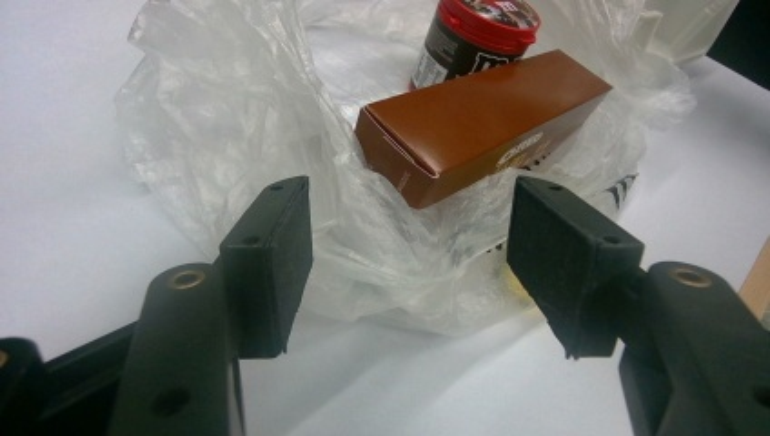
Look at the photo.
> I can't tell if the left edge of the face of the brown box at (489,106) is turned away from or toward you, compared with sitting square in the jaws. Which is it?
Toward.
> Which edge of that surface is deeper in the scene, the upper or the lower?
Upper.
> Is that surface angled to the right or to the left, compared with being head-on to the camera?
Right.
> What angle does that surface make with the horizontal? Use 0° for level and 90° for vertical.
2°.
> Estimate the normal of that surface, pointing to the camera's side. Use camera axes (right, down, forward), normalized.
x=0.26, y=-0.59, z=-0.76
